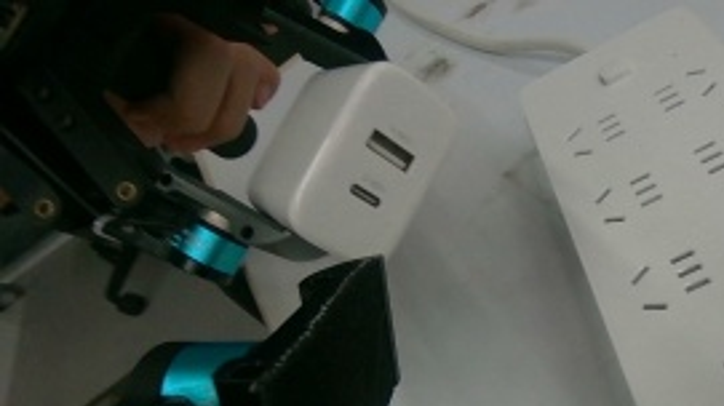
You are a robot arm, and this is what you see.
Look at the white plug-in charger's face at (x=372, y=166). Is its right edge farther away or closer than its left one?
farther away
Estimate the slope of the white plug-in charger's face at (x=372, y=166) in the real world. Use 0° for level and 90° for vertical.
74°
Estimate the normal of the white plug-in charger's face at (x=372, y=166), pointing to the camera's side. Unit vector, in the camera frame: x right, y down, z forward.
x=0.26, y=0.06, z=-0.96
